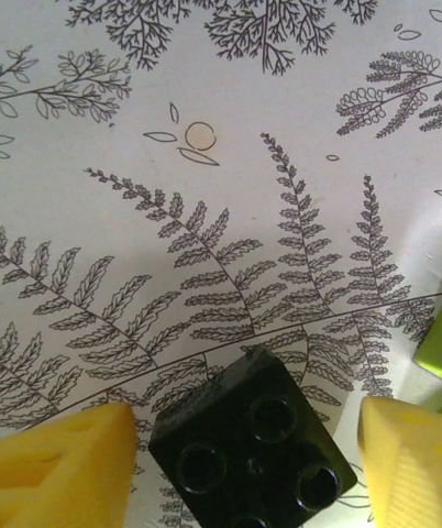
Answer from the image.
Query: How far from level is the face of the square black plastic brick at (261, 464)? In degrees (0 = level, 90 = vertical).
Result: 3°.
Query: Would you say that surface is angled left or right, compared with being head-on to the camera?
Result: Right.
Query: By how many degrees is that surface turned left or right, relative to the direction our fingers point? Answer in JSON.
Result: {"direction": "right", "degrees": 9}
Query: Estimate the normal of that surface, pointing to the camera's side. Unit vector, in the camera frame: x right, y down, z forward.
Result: x=0.08, y=-0.08, z=-0.99
